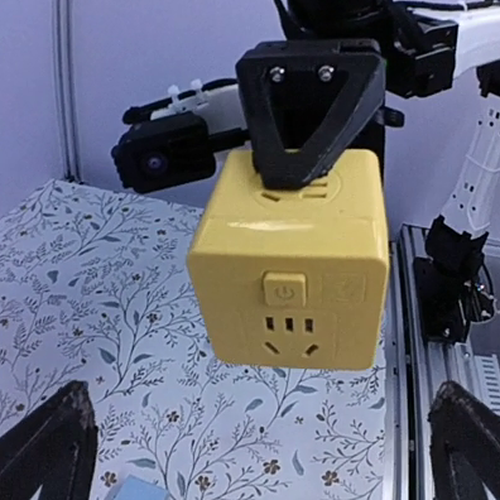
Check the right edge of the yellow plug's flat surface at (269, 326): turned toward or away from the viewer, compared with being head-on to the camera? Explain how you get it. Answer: Normal (right, down, forward): [-0.18, 0.65, -0.74]
Result: toward the viewer
